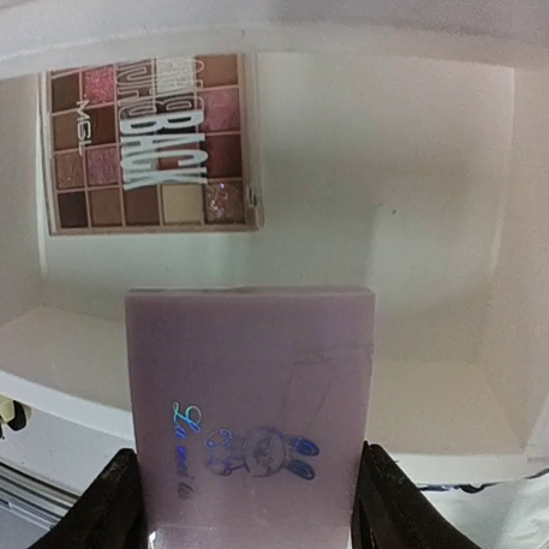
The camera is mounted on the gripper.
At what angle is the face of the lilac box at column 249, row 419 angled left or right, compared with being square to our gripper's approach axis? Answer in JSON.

{"direction": "left", "degrees": 1}

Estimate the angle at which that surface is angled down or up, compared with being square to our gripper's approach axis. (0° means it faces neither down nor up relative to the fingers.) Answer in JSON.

{"direction": "up", "degrees": 24}

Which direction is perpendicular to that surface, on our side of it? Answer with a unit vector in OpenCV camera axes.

x=0.05, y=0.06, z=-1.00

